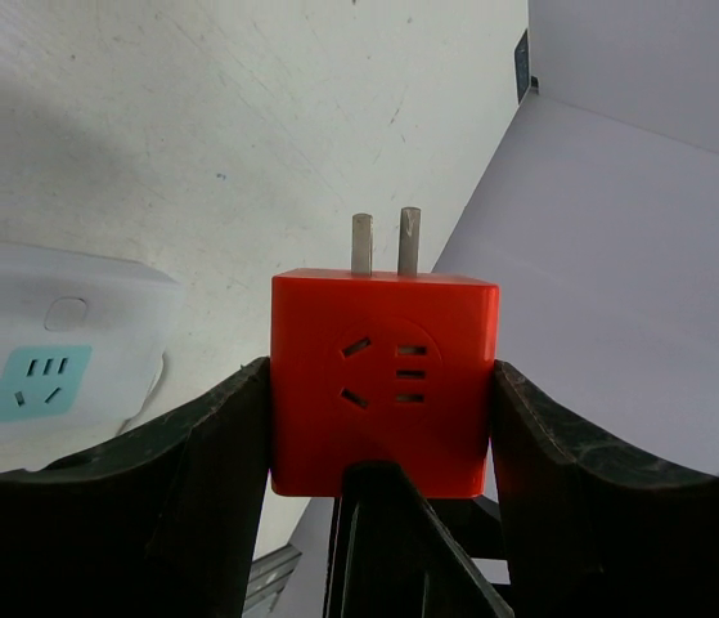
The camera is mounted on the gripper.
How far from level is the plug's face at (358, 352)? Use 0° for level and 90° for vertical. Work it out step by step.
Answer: Normal (right, down, forward): x=0.00, y=0.14, z=-0.99
Up: x=0.81, y=0.43, z=-0.40
Result: 63 degrees
